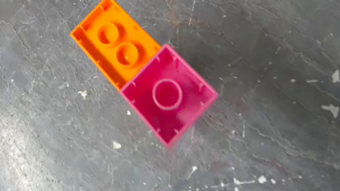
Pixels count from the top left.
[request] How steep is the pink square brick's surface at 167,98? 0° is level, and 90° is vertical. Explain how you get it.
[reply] Normal (right, down, forward): (-0.02, -0.21, -0.98)
Up: (-0.09, -0.18, -0.98)
Result: 4 degrees
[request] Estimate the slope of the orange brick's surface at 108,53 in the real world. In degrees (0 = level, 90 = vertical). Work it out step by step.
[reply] Normal (right, down, forward): (-0.11, -0.15, -0.98)
Up: (-0.09, -0.18, -0.98)
Result: 2 degrees
